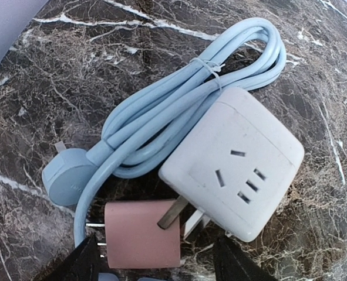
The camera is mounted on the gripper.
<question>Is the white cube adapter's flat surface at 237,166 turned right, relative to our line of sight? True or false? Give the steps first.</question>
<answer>Normal (right, down, forward): (0.09, -0.18, -0.98)
Result: True.</answer>
